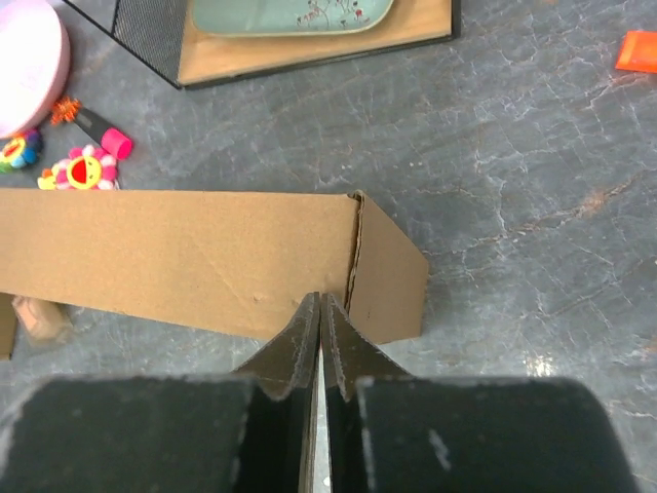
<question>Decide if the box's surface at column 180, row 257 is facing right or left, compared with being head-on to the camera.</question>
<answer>left</answer>
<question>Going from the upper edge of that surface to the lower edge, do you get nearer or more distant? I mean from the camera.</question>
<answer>nearer</answer>
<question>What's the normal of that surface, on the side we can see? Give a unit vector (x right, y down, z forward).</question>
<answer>[-0.34, -0.19, -0.92]</answer>
